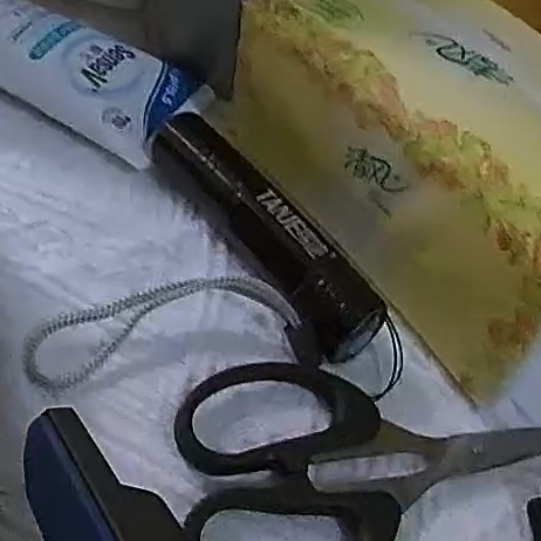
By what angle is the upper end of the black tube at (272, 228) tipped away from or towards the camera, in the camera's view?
Away by 31 degrees

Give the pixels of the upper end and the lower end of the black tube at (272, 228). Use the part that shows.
(166, 125) and (371, 338)

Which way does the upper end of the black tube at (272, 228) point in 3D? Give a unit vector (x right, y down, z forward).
x=-0.62, y=-0.64, z=0.46

